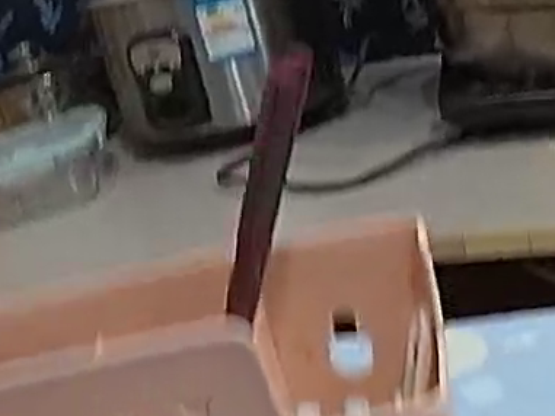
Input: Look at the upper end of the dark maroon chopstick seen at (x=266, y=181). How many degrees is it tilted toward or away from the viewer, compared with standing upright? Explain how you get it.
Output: Ends: upper (x=295, y=44); lower (x=237, y=319)
Axis, lower to upper (right, down, forward): [0.20, -0.92, -0.35]
Up: [-0.25, -0.92, -0.29]
Result: Toward the viewer by 6°.
